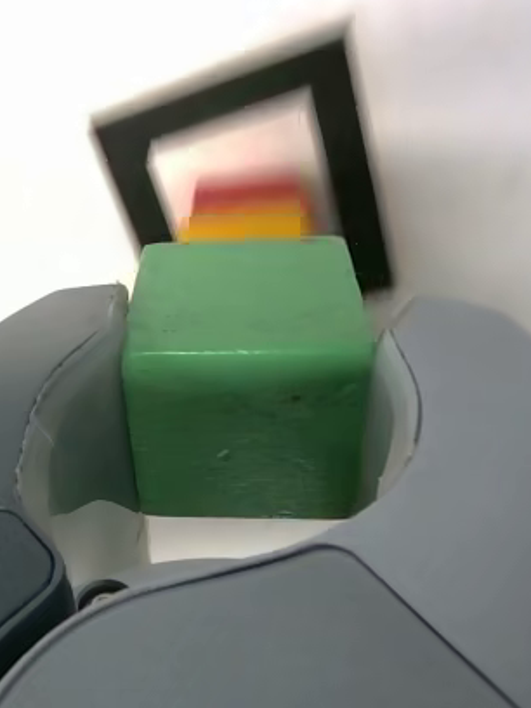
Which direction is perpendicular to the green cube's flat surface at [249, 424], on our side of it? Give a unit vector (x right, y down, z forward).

x=0.05, y=0.53, z=-0.84

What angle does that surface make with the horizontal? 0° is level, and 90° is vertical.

1°

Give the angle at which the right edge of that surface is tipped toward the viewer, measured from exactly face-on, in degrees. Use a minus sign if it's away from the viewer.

-2

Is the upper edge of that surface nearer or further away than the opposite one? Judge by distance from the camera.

nearer

